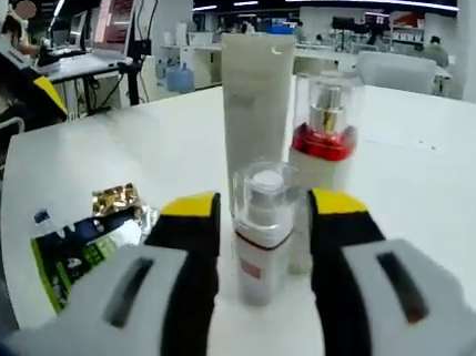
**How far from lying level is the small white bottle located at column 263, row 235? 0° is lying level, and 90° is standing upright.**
83°

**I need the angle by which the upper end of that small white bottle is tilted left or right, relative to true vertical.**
3° right

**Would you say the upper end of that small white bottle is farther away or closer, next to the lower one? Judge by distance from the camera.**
closer

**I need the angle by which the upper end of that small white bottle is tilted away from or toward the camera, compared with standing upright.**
7° away from the camera

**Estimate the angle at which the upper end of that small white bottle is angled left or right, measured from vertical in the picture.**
7° right

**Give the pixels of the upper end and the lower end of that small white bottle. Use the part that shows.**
column 271, row 162 and column 255, row 305

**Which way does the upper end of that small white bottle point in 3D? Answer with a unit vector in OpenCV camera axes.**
x=0.04, y=-0.87, z=-0.48

